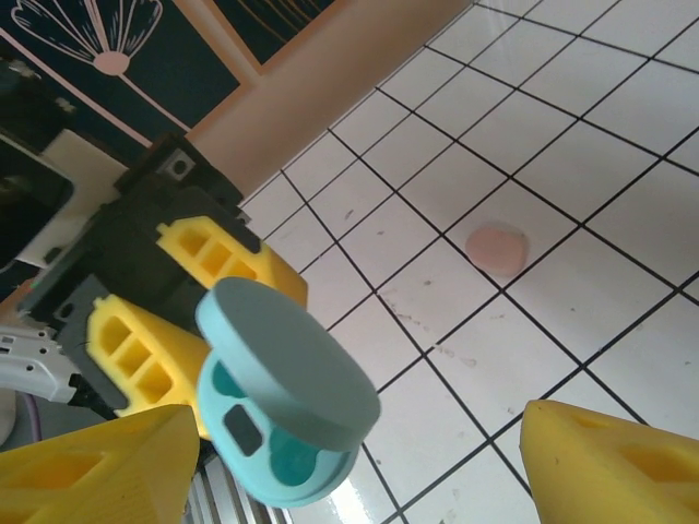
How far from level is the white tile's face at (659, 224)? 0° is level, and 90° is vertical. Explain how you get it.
Normal (right, down, forward): x=-0.46, y=-0.48, z=-0.75
Up: x=-0.46, y=-0.48, z=-0.75
Result: 0 degrees
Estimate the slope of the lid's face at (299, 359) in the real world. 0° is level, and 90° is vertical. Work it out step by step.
Normal (right, down, forward): x=0.58, y=-0.75, z=-0.33
Up: x=-0.46, y=-0.48, z=-0.75
Result: 70 degrees
